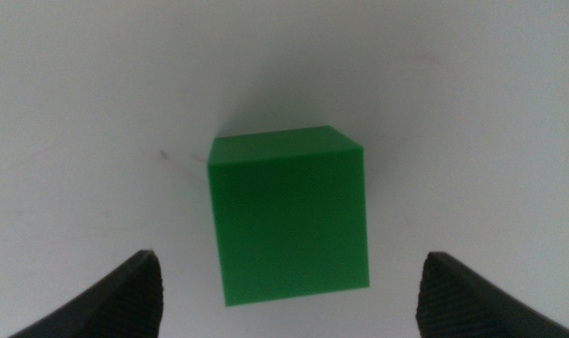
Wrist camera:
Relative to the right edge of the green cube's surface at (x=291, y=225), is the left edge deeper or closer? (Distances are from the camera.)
Closer.
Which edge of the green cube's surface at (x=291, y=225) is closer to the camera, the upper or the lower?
Upper.
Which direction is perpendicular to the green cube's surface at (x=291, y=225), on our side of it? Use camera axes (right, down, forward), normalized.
(0.14, 0.22, -0.97)
